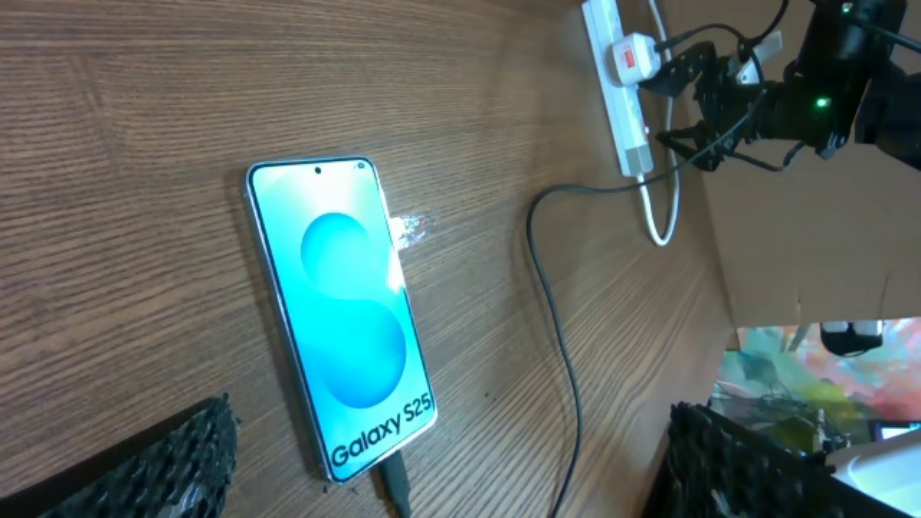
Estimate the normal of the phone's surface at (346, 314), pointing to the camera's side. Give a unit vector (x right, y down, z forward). [0.74, -0.14, -0.66]
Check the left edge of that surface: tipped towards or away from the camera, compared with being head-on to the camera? towards the camera
